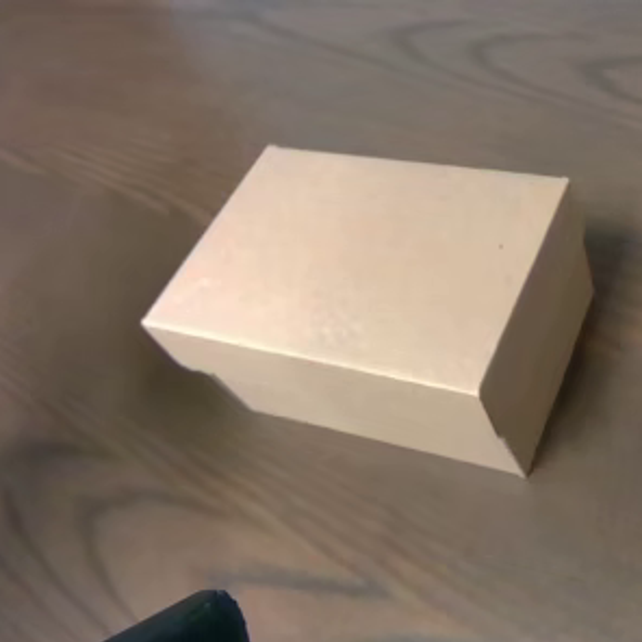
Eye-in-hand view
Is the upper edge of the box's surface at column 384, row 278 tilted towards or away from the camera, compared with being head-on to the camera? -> away from the camera
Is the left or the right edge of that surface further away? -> the left edge
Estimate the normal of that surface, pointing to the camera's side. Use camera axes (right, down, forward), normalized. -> [-0.44, -0.56, -0.71]
